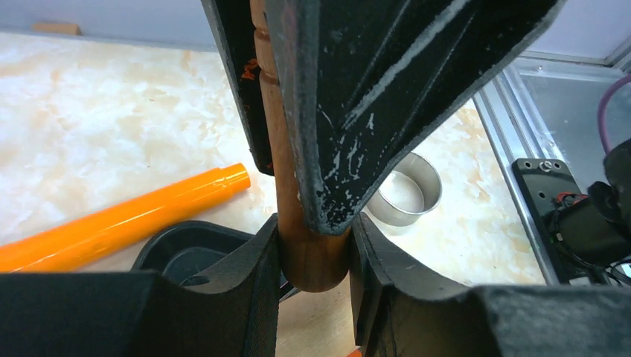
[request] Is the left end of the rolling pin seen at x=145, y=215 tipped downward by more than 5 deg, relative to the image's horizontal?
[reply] yes
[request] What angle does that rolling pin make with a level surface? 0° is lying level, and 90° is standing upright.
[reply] 4 deg
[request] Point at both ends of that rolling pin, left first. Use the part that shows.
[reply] x=2, y=274 and x=247, y=173
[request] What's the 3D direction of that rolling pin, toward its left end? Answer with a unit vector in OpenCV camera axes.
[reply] [-0.81, 0.38, -0.44]
